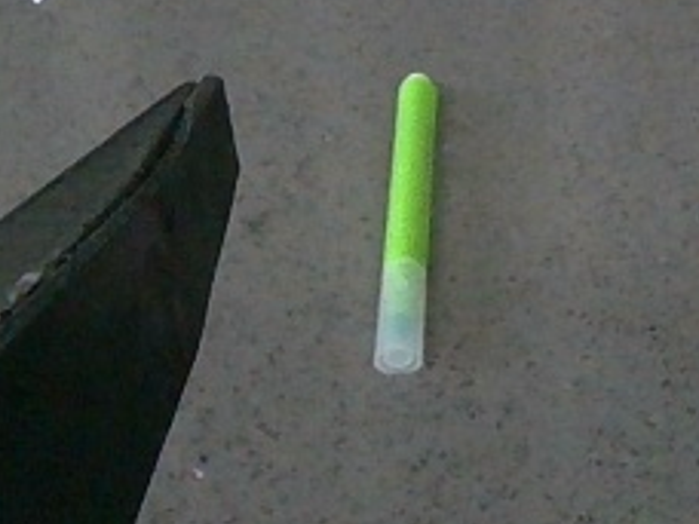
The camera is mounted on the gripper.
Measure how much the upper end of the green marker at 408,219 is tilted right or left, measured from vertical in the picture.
4° right
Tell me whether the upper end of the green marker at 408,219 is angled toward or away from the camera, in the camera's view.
away from the camera
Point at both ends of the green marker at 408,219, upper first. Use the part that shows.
418,74 and 398,372
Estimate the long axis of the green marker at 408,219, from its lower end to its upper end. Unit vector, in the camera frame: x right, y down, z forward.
x=0.07, y=-0.78, z=0.62
